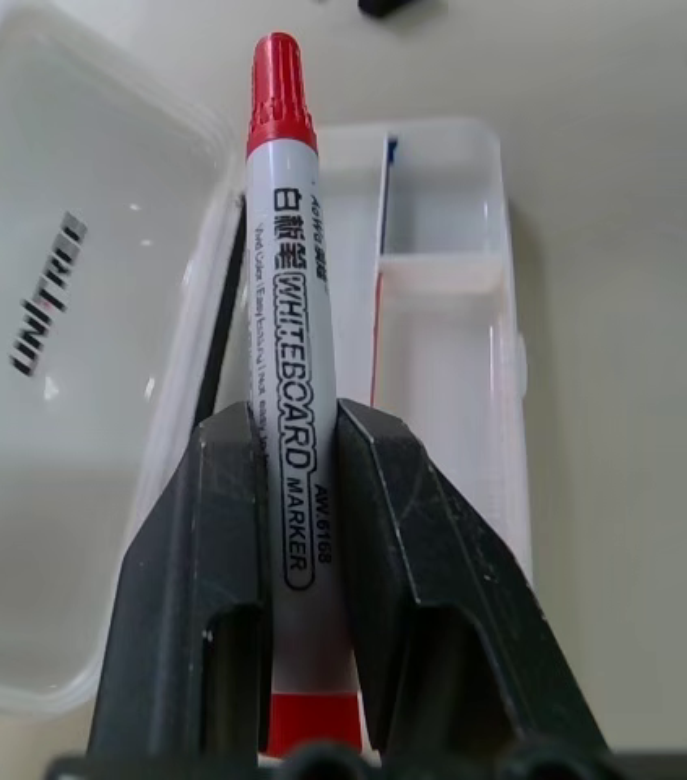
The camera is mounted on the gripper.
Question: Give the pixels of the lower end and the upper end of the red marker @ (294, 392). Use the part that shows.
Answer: (319, 754) and (268, 33)

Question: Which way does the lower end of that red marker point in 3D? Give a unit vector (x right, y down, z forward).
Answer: (0.09, 0.91, -0.41)

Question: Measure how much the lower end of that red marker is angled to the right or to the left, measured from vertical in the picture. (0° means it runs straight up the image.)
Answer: right by 4 degrees

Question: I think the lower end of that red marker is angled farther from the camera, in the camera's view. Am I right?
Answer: no

